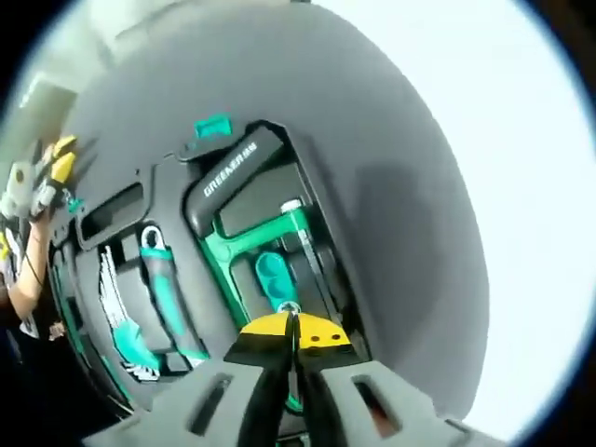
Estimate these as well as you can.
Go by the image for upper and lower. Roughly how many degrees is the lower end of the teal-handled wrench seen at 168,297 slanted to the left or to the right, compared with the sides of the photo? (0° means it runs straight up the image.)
19 degrees to the right
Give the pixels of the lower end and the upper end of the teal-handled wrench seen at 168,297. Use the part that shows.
198,365 and 150,225
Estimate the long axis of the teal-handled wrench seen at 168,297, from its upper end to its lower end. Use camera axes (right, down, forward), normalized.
(0.31, 0.94, -0.10)
